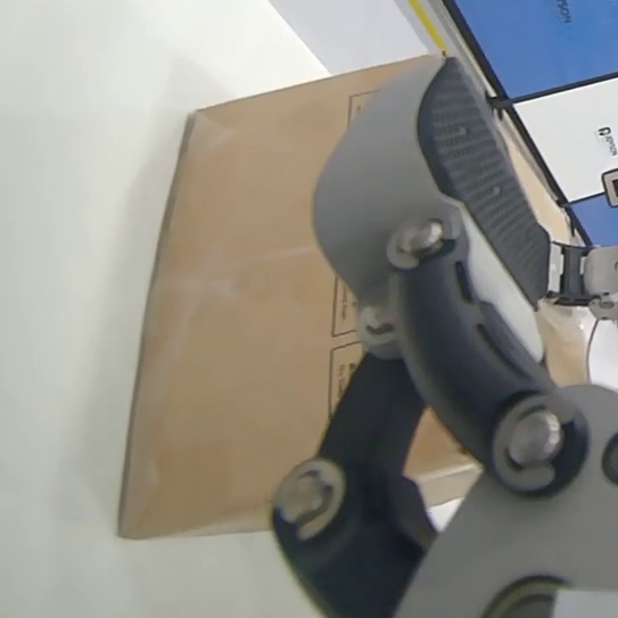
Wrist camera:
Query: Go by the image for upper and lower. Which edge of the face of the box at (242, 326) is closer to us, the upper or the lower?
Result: Lower.
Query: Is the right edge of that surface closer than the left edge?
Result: Yes.
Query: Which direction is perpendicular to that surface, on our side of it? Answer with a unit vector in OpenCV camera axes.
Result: (-0.57, -0.25, -0.78)
